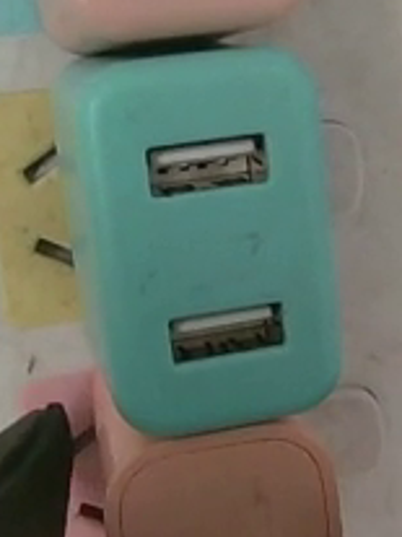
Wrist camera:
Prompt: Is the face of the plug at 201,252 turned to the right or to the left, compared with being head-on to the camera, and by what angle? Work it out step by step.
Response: Normal (right, down, forward): [0.14, 0.18, -0.97]
Result: Right by 8 deg

